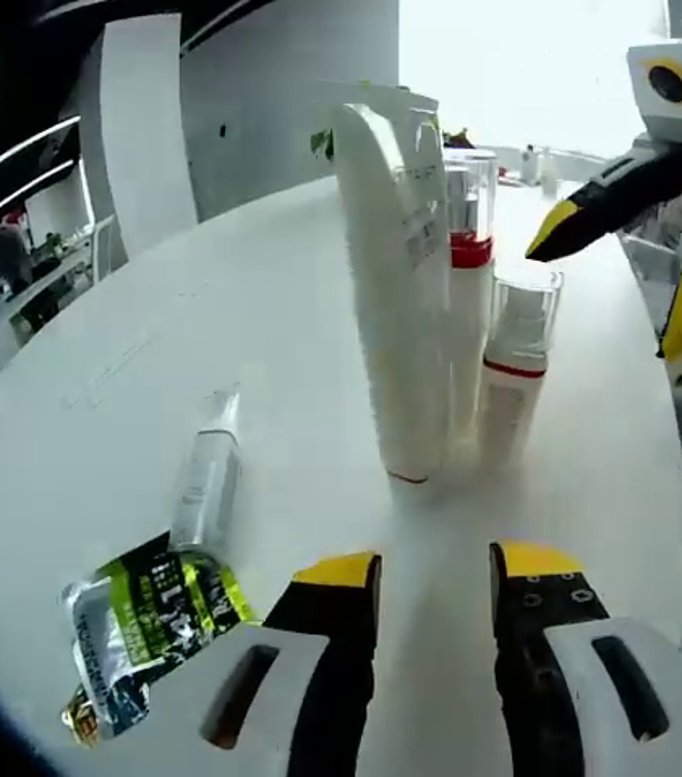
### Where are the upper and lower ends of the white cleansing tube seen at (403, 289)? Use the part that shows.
(390, 99) and (420, 482)

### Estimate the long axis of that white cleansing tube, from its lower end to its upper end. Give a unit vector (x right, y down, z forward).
x=-0.20, y=-0.76, z=-0.62

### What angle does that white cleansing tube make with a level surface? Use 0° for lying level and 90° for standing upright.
87°

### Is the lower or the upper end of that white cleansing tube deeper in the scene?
Lower

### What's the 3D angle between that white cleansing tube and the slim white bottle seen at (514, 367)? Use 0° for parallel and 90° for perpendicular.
2°

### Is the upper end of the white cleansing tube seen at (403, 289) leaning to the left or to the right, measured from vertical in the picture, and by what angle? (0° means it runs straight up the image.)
Left by 5°

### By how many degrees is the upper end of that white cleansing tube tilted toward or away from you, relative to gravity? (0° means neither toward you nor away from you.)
Away by 2°

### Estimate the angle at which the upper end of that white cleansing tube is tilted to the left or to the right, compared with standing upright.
Left by 2°

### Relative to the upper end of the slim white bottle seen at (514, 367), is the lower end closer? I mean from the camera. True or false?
False

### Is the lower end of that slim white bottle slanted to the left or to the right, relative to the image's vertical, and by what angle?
Left by 10°

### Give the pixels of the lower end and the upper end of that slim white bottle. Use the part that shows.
(494, 469) and (529, 264)

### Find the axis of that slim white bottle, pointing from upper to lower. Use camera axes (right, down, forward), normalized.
x=0.17, y=0.77, z=0.62

